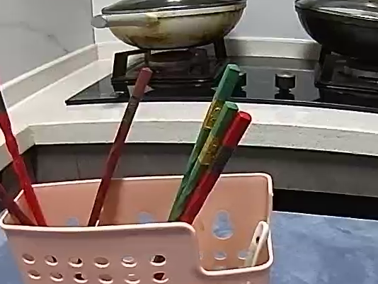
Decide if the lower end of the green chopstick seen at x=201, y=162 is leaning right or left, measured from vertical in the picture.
left
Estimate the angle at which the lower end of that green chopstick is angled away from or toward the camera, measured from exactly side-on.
away by 32 degrees
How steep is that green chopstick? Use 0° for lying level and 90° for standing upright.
62 degrees
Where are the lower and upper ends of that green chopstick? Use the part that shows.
x=170, y=221 and x=234, y=103
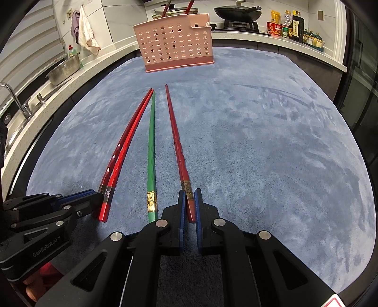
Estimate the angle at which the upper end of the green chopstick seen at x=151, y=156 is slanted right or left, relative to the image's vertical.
0 degrees
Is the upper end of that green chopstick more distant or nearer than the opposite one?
more distant
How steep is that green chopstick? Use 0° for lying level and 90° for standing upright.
1 degree
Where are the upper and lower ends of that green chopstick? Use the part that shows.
x=154, y=91 and x=153, y=222
